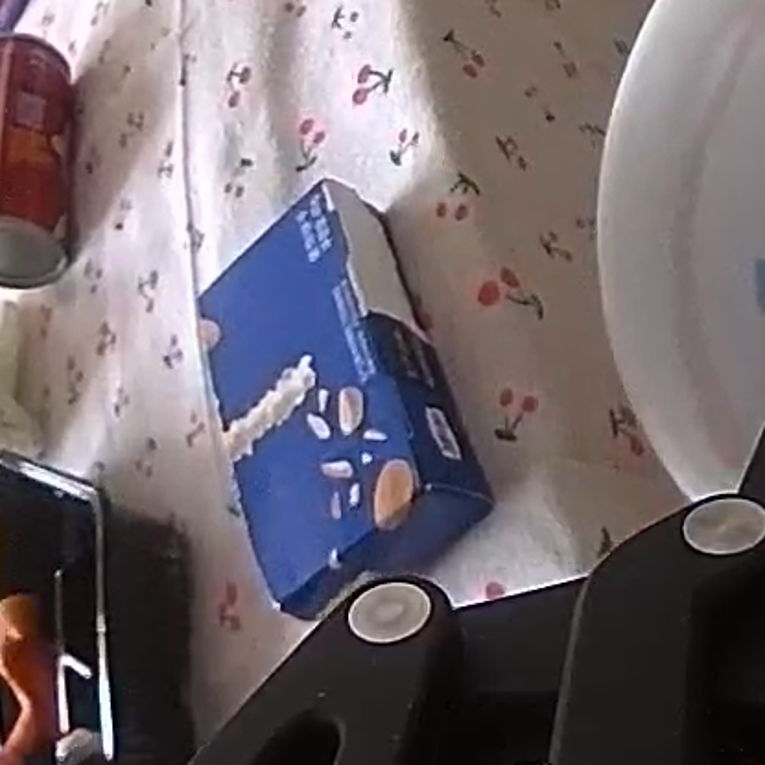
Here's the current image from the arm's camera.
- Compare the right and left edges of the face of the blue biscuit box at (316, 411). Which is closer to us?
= Right.
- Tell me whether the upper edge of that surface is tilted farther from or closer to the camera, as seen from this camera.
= Farther.
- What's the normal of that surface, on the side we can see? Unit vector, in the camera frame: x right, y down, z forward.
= x=-0.69, y=-0.24, z=-0.69
